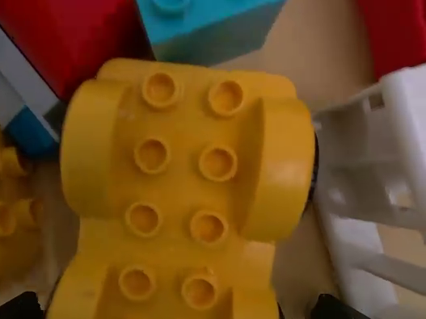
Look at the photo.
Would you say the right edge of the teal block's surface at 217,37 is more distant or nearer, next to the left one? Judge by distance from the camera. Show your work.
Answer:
Normal (right, down, forward): [0.32, 0.94, -0.06]
Result: more distant
